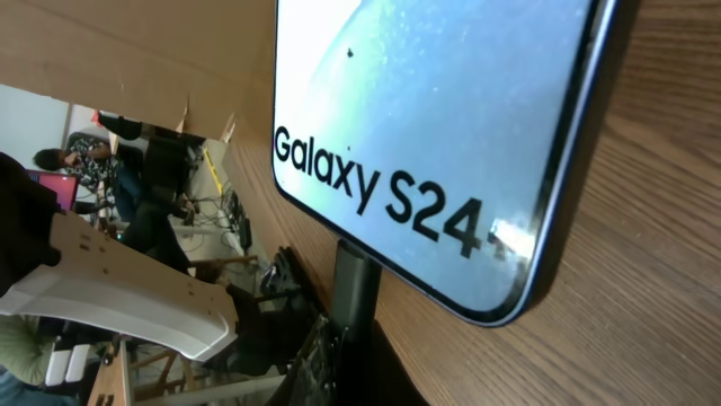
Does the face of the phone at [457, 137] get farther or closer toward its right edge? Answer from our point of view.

closer

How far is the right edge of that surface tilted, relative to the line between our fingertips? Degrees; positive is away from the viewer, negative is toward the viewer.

-49

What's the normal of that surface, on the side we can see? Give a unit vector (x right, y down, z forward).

(-0.75, 0.05, -0.66)

